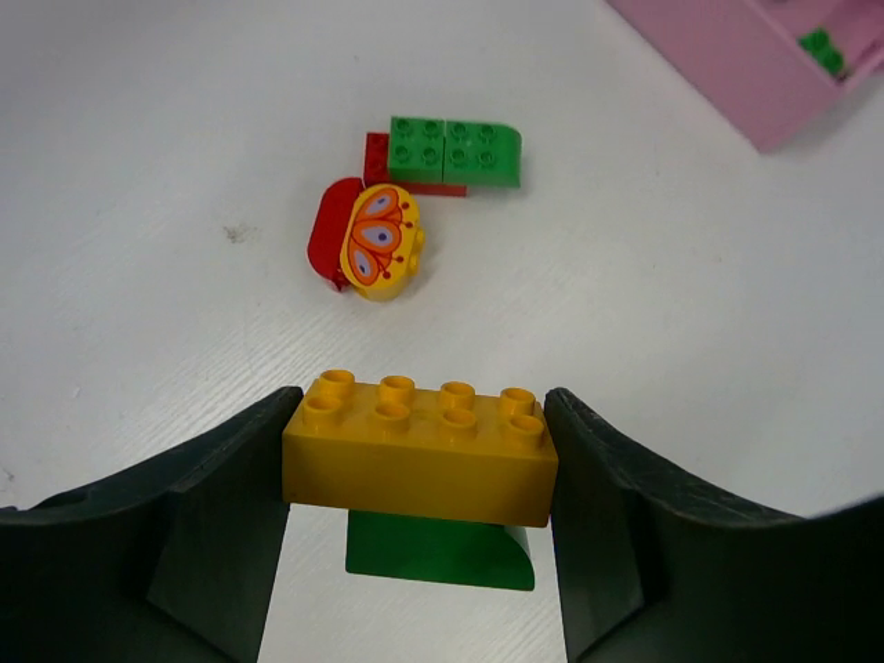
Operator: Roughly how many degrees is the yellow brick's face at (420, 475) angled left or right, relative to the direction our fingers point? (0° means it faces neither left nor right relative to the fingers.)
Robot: 3° left
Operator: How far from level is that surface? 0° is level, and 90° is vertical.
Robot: 27°
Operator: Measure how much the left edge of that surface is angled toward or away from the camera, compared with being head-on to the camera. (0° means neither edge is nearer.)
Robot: 5° away
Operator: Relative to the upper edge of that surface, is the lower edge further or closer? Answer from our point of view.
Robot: Further
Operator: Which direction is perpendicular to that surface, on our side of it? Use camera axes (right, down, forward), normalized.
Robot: x=-0.04, y=0.30, z=-0.95
